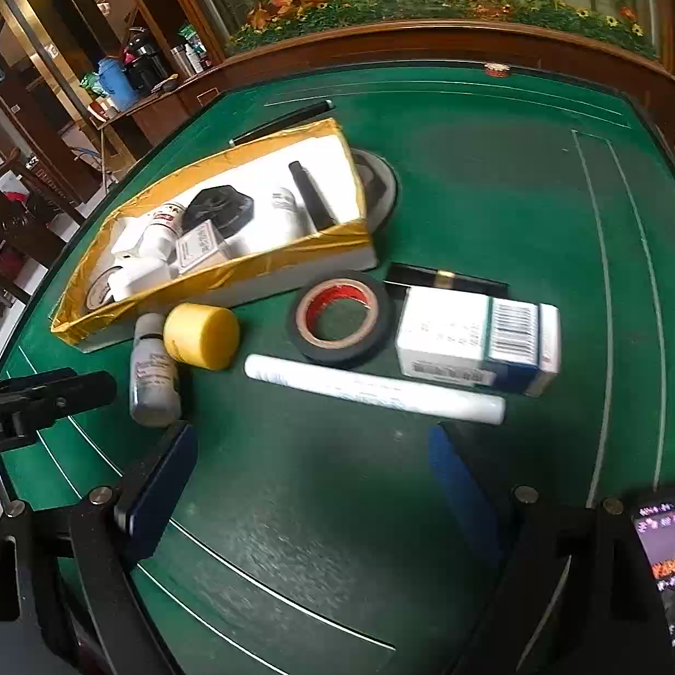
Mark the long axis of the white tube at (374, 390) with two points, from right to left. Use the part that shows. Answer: (504, 413) and (244, 363)
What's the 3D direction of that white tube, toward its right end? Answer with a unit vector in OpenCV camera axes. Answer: x=0.93, y=0.14, z=-0.33
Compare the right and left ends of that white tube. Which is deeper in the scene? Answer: left
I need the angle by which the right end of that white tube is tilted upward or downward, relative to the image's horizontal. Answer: 11 degrees down
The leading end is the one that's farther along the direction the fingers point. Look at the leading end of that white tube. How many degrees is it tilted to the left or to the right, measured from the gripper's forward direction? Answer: 65 degrees left
